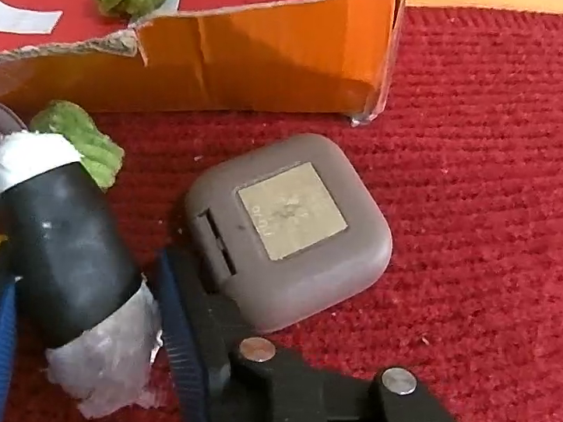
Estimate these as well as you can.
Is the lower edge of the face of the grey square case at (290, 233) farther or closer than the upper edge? Closer
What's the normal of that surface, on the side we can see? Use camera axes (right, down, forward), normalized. [0.08, -0.50, -0.86]
